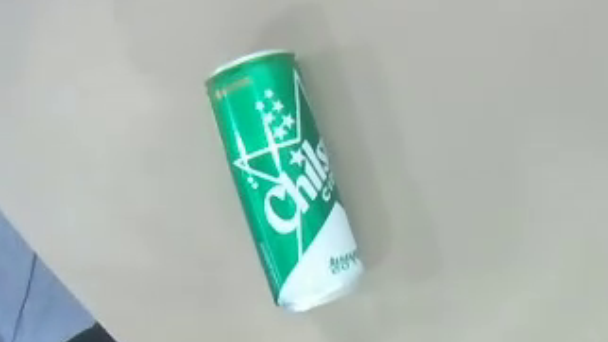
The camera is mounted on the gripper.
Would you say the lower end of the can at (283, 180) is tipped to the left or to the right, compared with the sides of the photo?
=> right
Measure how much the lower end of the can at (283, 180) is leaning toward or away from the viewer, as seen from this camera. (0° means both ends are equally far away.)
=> 3 degrees toward
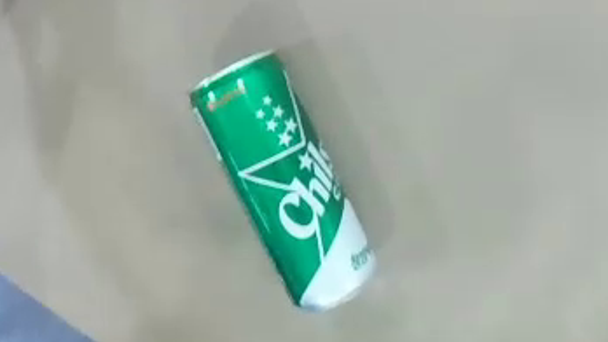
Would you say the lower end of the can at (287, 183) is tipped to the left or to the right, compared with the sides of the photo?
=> right
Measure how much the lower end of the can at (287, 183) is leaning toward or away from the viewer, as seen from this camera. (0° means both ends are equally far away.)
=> 7 degrees away
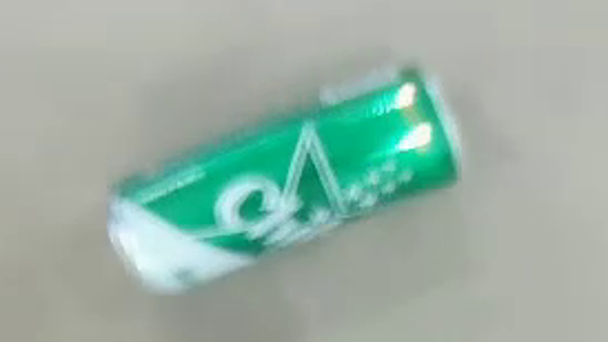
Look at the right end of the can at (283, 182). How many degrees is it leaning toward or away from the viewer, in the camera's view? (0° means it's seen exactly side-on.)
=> 3 degrees toward
